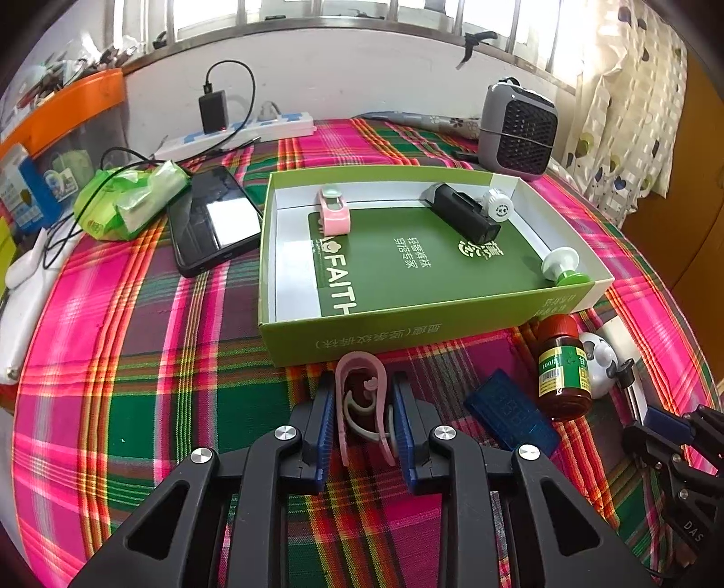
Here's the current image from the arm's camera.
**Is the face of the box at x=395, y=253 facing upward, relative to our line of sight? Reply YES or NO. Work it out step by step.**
Normal (right, down, forward): (0.07, -0.65, -0.76)
Result: YES

